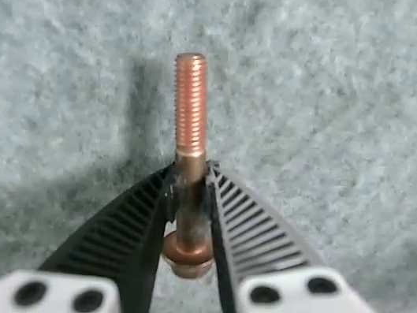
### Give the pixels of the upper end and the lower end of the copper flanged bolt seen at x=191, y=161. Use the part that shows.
x=190, y=53 and x=191, y=277

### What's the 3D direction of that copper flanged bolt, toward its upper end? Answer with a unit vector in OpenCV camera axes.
(0.01, -0.91, -0.42)

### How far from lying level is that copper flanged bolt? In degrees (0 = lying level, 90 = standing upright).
6 deg.

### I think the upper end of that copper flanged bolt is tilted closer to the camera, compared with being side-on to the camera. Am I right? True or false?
True.

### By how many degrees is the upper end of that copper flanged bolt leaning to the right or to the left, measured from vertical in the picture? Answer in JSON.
{"direction": "none", "degrees": 0}

